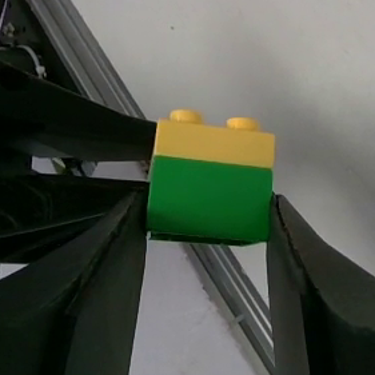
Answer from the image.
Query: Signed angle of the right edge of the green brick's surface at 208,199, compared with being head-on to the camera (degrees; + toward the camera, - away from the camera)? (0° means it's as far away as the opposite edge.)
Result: -6
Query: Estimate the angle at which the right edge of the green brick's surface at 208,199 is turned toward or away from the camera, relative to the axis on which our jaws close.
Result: 8° away from the camera.
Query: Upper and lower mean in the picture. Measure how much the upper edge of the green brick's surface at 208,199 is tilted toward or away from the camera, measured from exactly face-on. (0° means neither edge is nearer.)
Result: 6° away from the camera.
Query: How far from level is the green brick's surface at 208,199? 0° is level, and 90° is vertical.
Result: 58°.
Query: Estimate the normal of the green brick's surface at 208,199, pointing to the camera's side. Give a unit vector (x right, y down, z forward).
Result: x=0.07, y=-0.13, z=-0.99
